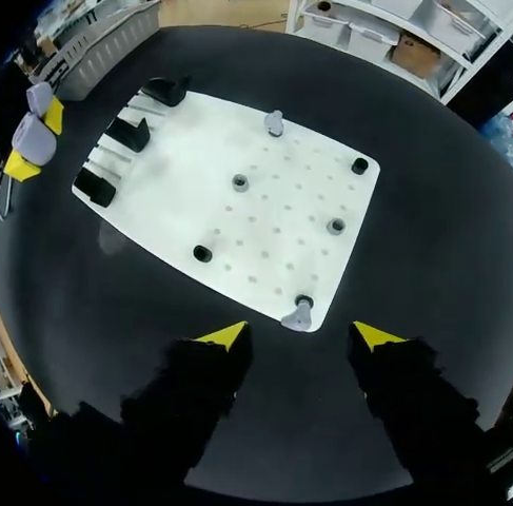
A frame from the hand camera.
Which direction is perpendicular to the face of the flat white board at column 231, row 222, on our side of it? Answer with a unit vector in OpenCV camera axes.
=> (-0.07, -0.13, -0.99)
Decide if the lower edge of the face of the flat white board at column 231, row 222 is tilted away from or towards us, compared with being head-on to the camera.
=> towards us
